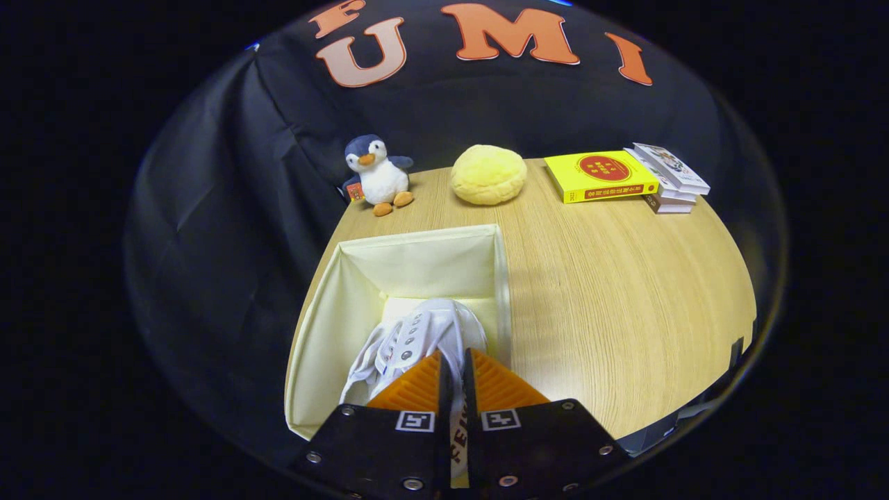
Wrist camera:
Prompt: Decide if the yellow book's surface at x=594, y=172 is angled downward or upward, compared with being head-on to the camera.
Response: up

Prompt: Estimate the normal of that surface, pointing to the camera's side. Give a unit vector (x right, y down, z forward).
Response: (-0.37, -0.57, -0.74)

